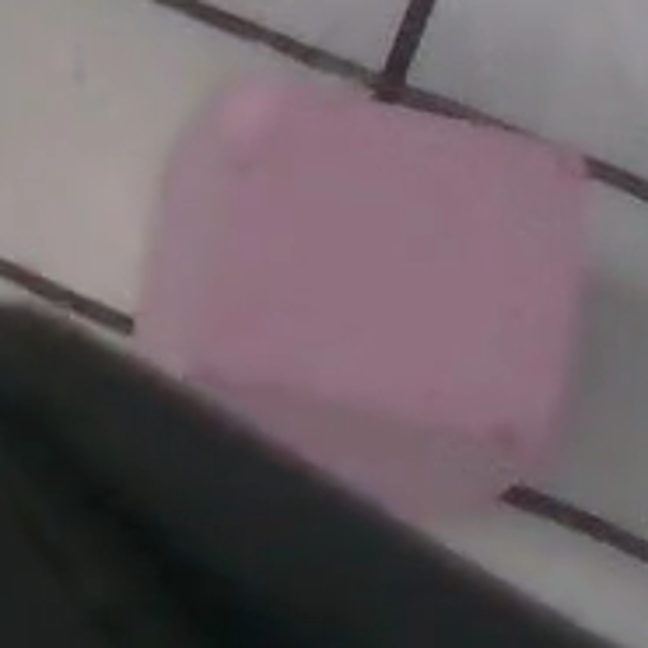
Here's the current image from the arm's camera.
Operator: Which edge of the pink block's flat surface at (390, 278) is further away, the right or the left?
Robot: Right
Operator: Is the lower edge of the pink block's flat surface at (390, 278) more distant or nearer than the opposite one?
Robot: Nearer
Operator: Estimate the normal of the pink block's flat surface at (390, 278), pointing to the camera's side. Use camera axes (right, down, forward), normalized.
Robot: x=0.24, y=-0.24, z=-0.94
